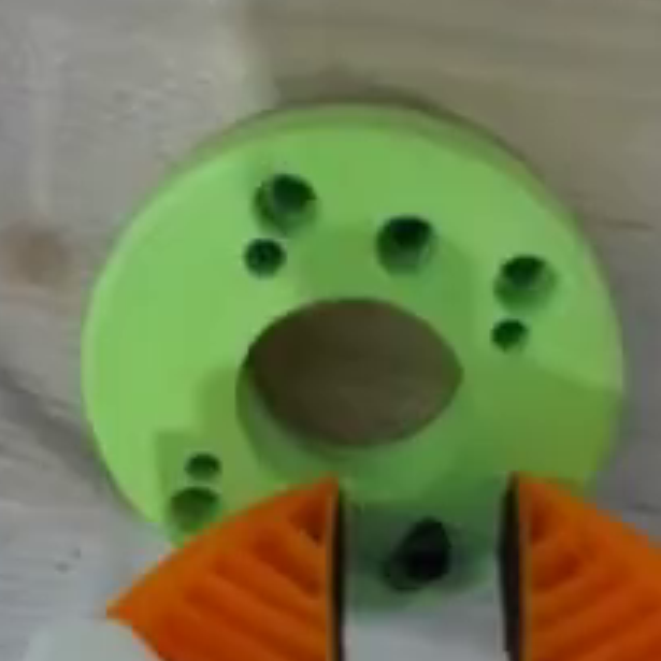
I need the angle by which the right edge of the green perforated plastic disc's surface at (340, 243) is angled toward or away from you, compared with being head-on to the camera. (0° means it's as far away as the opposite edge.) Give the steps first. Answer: Normal (right, down, forward): x=-0.06, y=0.40, z=-0.92
Result: Toward me by 3°.
